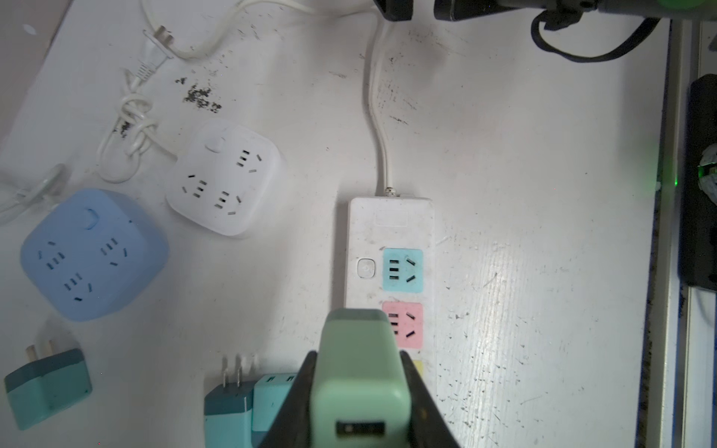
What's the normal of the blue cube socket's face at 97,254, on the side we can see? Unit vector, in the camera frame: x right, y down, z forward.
x=0.04, y=-0.06, z=-1.00
